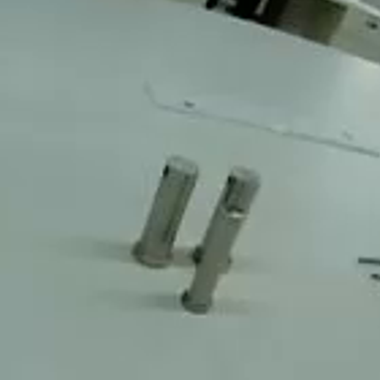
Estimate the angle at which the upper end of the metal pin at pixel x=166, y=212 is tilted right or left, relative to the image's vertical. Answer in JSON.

{"direction": "right", "degrees": 19}

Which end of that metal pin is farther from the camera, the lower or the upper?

Lower

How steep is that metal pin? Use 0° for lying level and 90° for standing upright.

88 deg

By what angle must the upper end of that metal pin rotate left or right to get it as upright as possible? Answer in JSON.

{"turn": "none", "degrees": 0}

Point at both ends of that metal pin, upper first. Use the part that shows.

x=185, y=158 and x=149, y=265

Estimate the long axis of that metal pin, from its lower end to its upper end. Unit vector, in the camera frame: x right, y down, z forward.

[0.31, -0.85, -0.43]

